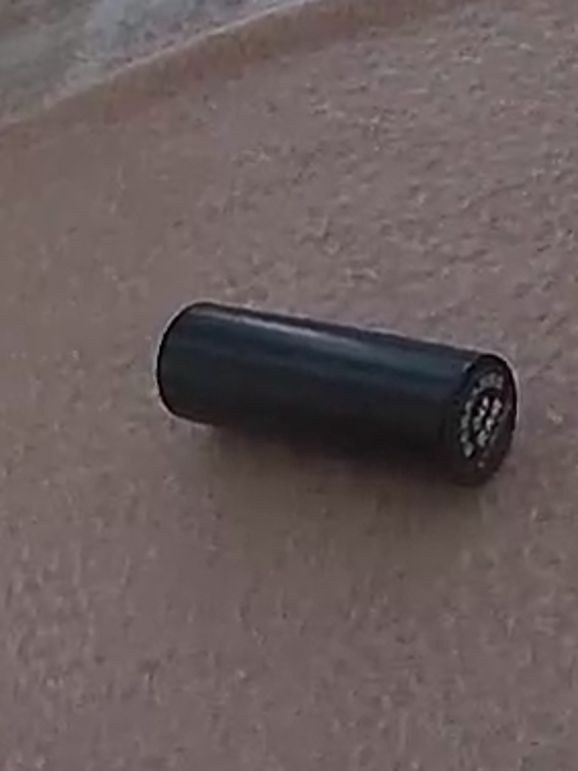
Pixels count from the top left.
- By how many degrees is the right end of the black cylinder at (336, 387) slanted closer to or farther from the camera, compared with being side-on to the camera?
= Closer to the camera by 39°.
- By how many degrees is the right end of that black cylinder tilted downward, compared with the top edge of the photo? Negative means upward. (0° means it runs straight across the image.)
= 11
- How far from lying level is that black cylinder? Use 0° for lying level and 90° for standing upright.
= 0°.
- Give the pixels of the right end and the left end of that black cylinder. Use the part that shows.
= (516, 422) and (158, 352)
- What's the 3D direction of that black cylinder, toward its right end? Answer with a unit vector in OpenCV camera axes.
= (0.74, 0.15, -0.65)
